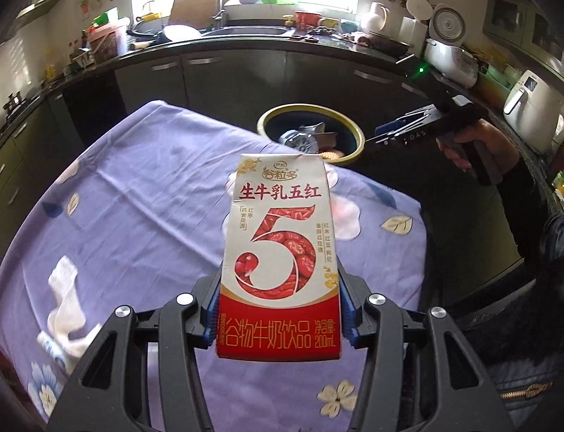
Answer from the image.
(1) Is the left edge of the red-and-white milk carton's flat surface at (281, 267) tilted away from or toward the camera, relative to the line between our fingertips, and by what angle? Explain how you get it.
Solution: Normal (right, down, forward): [-0.03, -0.52, -0.85]
Line between the fingertips: [1.00, 0.01, 0.02]
Result: away by 3 degrees
